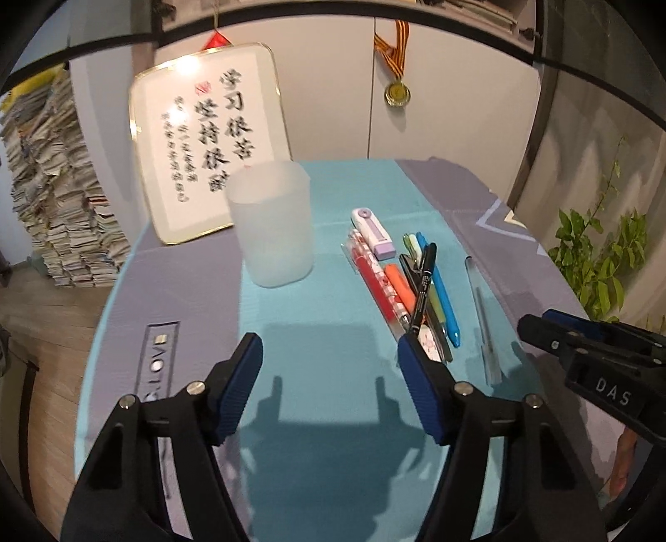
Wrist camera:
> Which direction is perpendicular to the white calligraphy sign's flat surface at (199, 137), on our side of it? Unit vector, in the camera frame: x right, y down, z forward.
[0.37, 0.32, -0.87]
